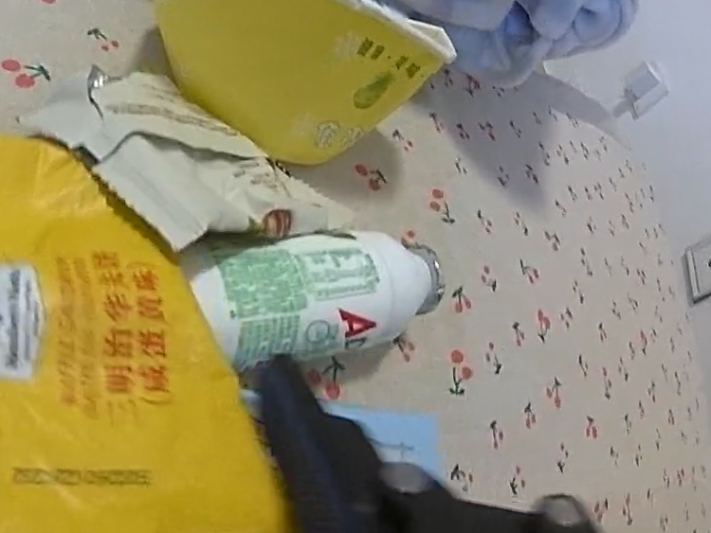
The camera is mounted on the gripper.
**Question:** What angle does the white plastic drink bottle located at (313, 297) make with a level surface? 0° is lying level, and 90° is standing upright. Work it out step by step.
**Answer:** Ends: left (183, 303); right (442, 287)
Axis, right to left (right, down, forward): x=-0.74, y=0.02, z=-0.67
Up: x=0.63, y=-0.39, z=-0.68
Result: 1°.

